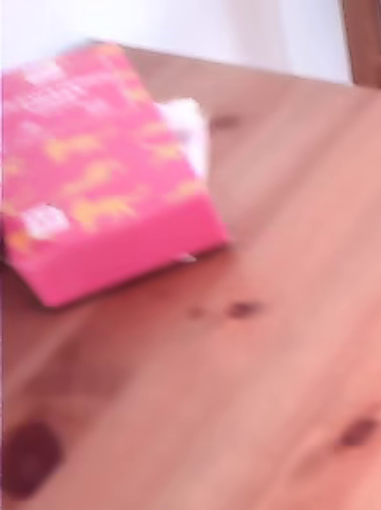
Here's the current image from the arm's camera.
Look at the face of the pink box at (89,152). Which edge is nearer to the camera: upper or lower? The lower edge
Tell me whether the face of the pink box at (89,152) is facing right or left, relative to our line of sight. Left
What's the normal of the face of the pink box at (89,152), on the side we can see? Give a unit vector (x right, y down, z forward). [-0.31, -0.74, -0.60]
